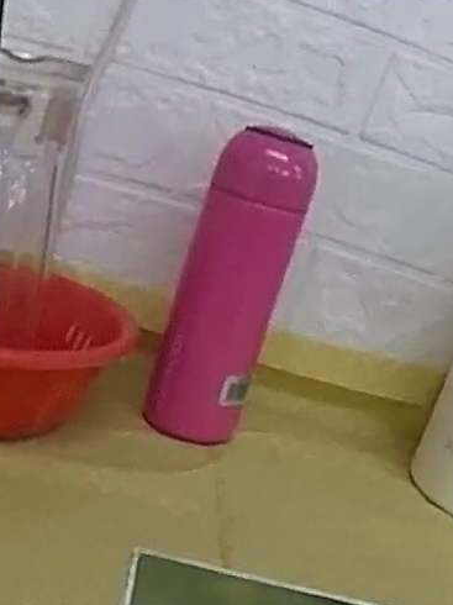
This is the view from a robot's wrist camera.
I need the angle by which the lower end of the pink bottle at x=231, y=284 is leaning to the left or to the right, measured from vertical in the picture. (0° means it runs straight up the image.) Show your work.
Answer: Ends: lower x=187, y=440; upper x=280, y=129
Result: to the left by 17 degrees
